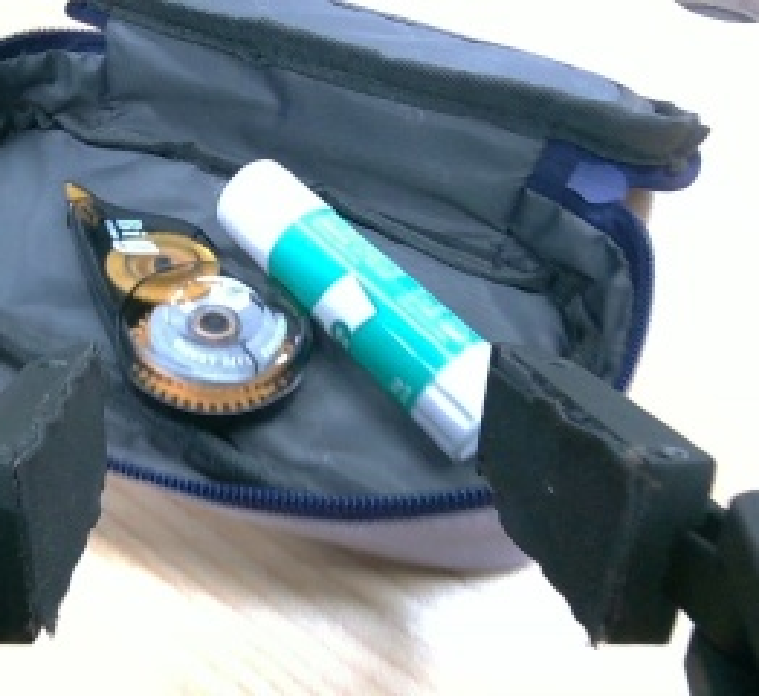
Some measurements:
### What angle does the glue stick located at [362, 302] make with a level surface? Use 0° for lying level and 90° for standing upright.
1°.

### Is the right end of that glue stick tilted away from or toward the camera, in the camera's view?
Toward the camera.

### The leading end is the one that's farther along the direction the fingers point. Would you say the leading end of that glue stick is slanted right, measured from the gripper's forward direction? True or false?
False.

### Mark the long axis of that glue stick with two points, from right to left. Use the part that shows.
[497, 433] and [233, 177]

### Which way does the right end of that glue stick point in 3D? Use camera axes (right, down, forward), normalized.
x=0.65, y=0.67, z=-0.35

